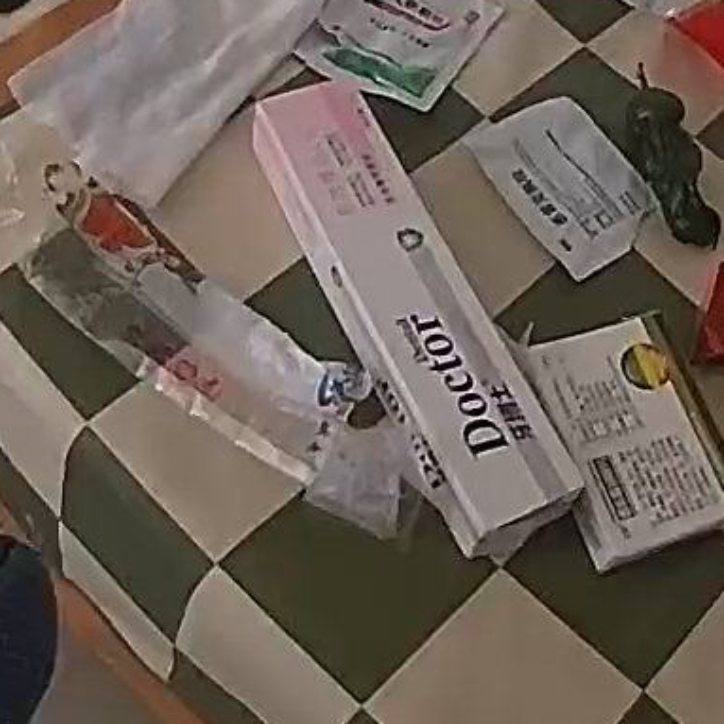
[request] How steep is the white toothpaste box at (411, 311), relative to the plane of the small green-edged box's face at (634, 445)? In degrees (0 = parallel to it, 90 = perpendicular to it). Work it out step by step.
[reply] Ends: upper (289, 86); lower (538, 533)
Axis, lower to upper (right, down, forward): (-0.44, -0.83, 0.33)
Other normal: (0.11, -0.44, -0.89)
Result: 2 degrees
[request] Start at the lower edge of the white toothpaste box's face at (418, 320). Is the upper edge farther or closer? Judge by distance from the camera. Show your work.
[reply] Normal (right, down, forward): (0.12, -0.41, -0.90)
Result: farther
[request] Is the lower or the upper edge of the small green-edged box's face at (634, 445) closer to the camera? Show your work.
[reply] Normal (right, down, forward): (0.11, -0.44, -0.89)
Result: lower
